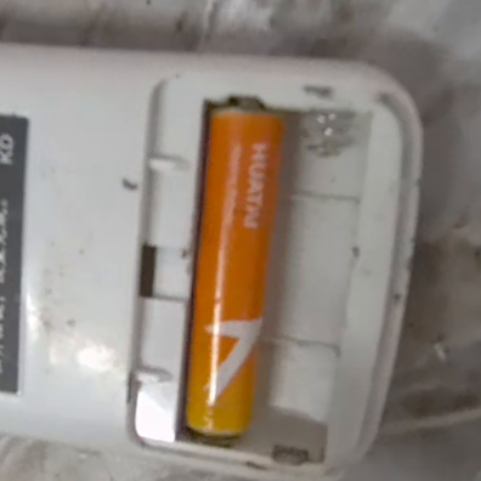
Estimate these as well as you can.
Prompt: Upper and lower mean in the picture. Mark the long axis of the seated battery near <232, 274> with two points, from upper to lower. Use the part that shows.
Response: <245, 98> and <219, 441>

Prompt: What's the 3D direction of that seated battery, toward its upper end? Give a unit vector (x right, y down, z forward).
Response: (0.07, -0.99, -0.11)

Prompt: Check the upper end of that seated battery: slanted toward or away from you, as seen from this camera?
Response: toward

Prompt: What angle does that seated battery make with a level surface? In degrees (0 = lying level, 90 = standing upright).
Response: 0 deg

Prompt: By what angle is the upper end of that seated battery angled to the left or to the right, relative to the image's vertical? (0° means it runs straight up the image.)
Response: 4 deg right

